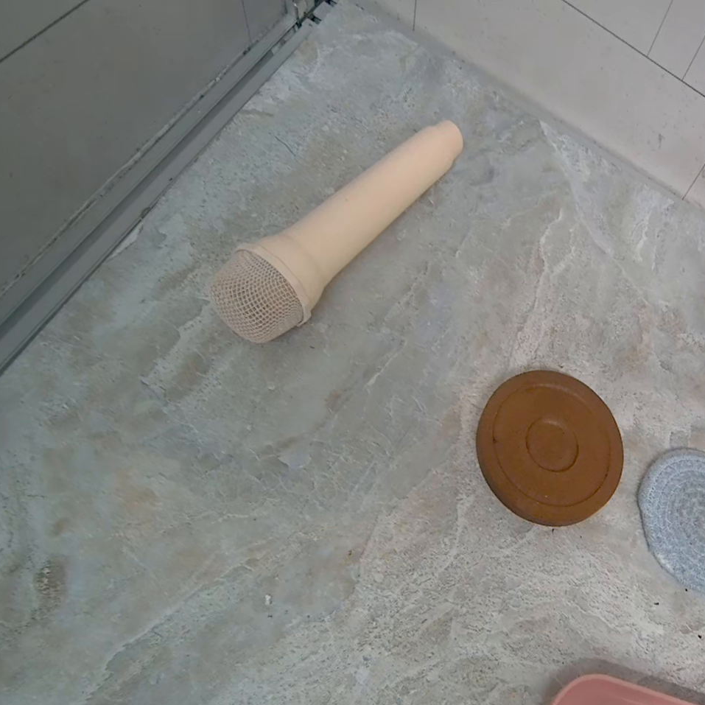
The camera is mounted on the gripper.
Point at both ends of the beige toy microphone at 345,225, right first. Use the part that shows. 457,127 and 229,326
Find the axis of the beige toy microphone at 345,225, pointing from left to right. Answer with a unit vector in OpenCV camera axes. [0.59, -0.65, 0.48]
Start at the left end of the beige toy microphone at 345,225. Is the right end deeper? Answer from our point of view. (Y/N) Y
